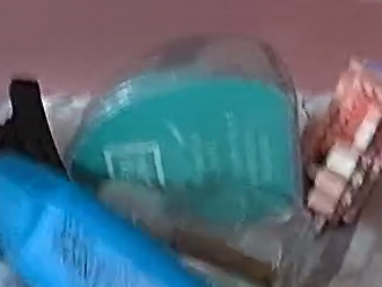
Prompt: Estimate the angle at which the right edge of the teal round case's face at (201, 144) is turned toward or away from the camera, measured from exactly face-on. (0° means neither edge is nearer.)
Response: 1 deg toward the camera.

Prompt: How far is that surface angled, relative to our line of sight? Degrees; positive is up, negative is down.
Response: -22

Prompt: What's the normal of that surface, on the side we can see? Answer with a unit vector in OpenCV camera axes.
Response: [-0.03, 0.37, -0.93]

